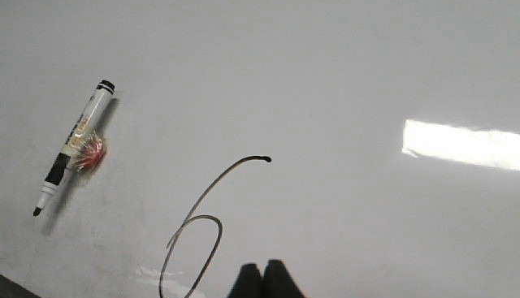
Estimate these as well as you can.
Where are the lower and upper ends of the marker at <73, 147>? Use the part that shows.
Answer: <34, 215> and <109, 82>
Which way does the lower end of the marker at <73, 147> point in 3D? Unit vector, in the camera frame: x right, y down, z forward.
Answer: [-0.37, 0.87, -0.32]
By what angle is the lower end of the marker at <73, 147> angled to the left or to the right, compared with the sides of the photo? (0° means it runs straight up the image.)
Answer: 30° left
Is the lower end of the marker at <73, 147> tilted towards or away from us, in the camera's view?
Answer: Towards
